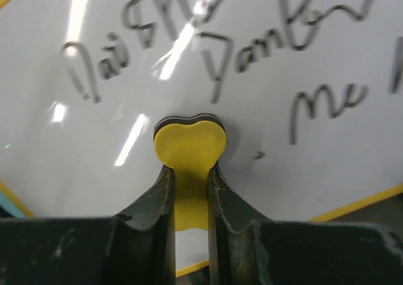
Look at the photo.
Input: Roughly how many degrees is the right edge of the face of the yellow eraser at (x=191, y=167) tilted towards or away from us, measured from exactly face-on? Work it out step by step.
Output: Normal (right, down, forward): (0.09, 0.35, -0.93)
Result: Away by 3°
